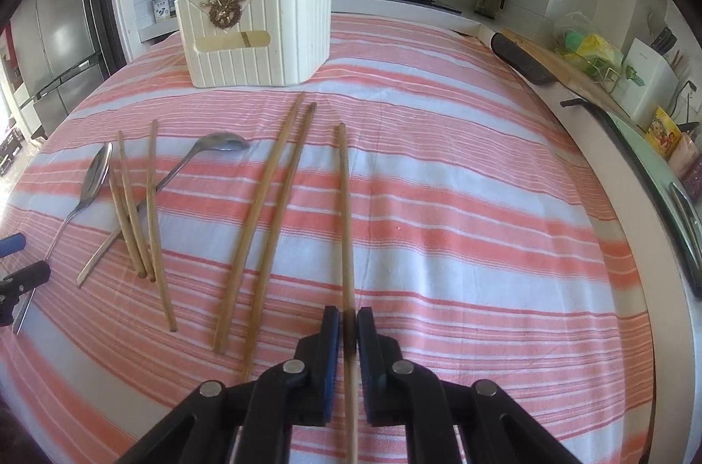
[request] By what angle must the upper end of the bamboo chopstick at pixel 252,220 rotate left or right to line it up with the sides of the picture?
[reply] Turn it 18° left.
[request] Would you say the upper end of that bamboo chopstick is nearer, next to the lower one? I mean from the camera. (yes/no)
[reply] No.
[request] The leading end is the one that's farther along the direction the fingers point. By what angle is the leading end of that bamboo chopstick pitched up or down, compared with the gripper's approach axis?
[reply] 44° up.
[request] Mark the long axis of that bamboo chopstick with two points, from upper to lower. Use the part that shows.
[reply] 303,92 and 218,352
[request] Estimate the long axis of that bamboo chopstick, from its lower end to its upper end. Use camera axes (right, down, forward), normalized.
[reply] [0.07, -0.83, 0.56]
